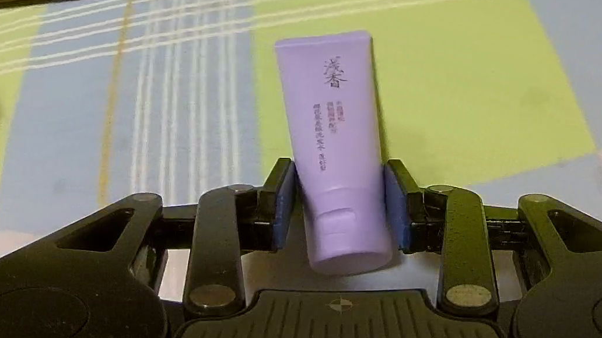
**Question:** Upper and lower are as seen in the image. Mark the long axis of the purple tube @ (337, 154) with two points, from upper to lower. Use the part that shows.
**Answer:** (323, 34) and (351, 274)

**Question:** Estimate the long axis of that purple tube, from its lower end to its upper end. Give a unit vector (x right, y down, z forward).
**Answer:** (-0.07, -0.95, 0.30)

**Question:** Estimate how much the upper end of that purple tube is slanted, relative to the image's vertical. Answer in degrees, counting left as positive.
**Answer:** 7

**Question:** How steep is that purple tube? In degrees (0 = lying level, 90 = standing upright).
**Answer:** 1 deg

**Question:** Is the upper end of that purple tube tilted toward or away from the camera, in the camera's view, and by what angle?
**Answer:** 21 deg away

